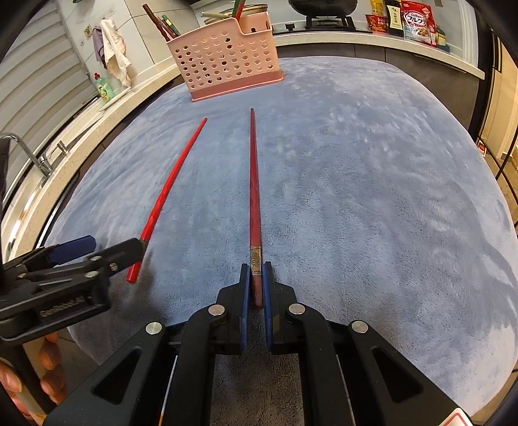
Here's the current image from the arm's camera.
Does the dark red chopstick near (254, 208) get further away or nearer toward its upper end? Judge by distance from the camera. further away
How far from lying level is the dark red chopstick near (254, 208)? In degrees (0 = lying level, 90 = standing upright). 1°
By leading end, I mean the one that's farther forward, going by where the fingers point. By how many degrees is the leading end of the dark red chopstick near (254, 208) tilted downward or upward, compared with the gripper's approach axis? upward by 40°
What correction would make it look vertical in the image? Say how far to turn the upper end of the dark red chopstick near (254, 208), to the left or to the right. turn it to the right by 2°
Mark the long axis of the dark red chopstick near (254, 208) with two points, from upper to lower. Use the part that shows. (252, 108) and (257, 307)
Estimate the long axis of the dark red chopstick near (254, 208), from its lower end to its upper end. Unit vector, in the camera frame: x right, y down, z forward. (-0.03, -0.80, 0.60)
